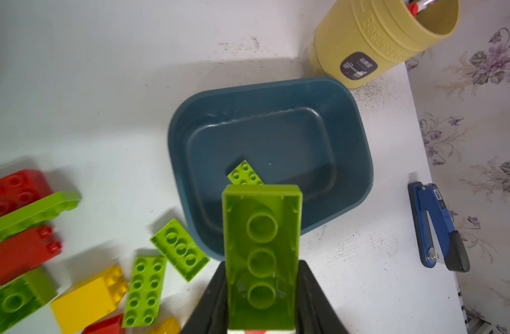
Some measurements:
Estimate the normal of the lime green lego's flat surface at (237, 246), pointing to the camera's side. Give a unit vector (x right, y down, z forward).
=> [-0.04, 0.10, -0.99]
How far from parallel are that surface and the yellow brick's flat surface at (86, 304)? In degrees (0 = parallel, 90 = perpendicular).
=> 23 degrees
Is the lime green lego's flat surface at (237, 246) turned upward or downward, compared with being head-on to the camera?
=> down
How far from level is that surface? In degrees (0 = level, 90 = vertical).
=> 23 degrees
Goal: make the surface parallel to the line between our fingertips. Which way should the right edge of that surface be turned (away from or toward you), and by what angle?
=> 0 degrees
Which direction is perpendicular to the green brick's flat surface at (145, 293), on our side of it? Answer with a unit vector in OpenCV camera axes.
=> [0.29, -0.10, -0.95]
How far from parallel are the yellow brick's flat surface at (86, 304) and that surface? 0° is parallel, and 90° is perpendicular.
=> 1 degree
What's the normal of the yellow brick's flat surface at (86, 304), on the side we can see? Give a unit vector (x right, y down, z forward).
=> [0.30, -0.09, -0.95]
